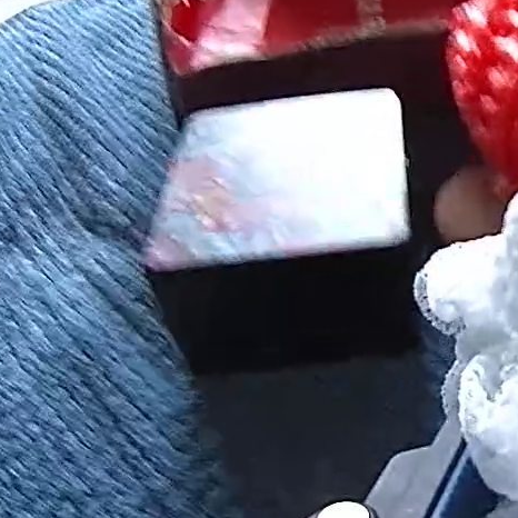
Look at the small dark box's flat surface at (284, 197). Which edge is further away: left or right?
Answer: The left edge.
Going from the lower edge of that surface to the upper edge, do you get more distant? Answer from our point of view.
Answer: Yes.
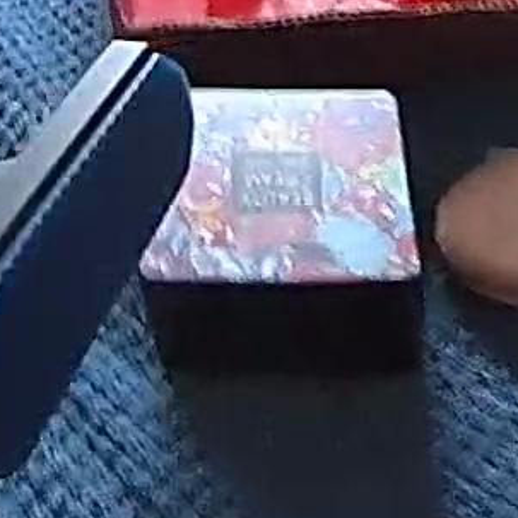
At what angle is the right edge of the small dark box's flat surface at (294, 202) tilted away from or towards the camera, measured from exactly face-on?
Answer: 3 degrees towards the camera.
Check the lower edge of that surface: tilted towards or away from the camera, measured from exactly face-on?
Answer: Towards the camera.
